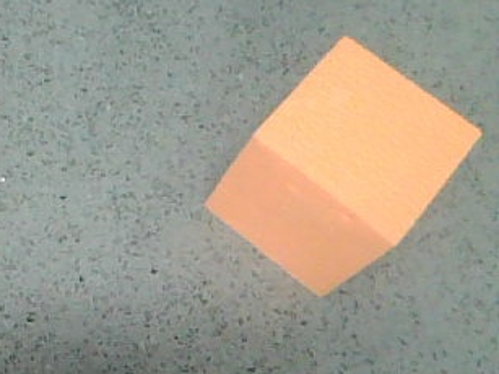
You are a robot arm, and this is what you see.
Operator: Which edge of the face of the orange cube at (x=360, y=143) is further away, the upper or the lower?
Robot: the upper edge
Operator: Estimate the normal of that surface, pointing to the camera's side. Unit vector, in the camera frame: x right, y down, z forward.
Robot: x=0.33, y=-0.42, z=-0.85
